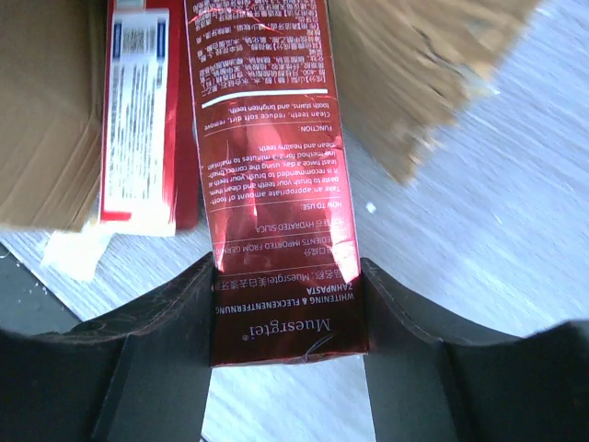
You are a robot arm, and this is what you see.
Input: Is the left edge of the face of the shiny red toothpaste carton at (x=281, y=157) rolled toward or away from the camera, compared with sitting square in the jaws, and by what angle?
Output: toward by 7 deg
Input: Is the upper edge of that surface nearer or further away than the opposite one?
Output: further away
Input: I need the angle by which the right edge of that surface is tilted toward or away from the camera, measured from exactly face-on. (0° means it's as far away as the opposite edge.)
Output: away by 5 deg
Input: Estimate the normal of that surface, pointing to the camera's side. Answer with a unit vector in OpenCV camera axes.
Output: [0.12, -0.14, -0.98]
